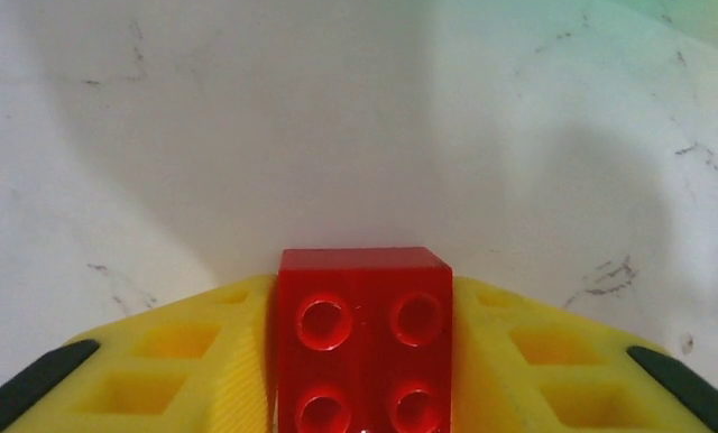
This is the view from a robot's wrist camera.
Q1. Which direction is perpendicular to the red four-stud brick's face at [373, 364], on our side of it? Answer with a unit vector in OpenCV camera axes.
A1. (0.06, 0.13, -0.99)

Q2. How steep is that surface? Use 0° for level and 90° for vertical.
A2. 4°

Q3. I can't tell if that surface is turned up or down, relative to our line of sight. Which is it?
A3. down

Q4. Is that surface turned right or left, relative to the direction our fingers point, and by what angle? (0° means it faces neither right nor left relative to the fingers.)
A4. 5° right

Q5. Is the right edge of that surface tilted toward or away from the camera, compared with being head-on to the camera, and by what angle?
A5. 6° away from the camera

